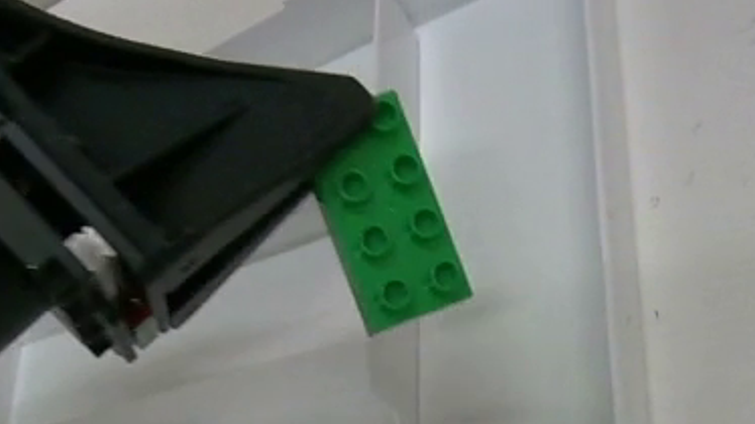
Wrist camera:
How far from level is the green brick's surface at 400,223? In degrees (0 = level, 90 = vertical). 44 degrees
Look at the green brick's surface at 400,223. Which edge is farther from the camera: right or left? The right edge
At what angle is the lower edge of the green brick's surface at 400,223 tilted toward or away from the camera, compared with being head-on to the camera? Toward the camera by 9 degrees
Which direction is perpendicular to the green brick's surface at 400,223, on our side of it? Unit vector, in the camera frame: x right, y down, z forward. x=0.12, y=-0.17, z=-0.98
